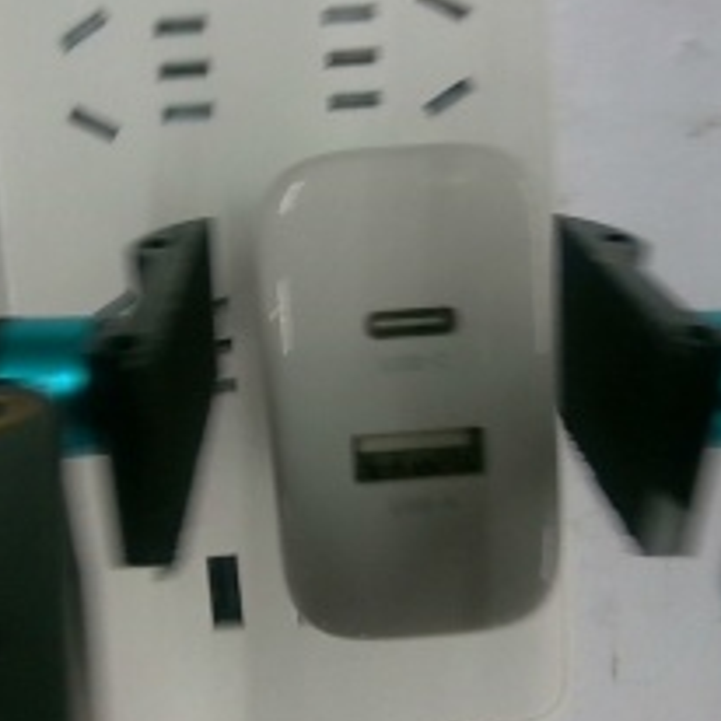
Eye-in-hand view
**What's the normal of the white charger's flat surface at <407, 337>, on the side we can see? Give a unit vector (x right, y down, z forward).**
[0.00, 0.15, -0.99]

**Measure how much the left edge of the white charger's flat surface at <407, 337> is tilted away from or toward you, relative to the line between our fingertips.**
4 deg away

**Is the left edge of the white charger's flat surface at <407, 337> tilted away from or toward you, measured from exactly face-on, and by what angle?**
3 deg toward

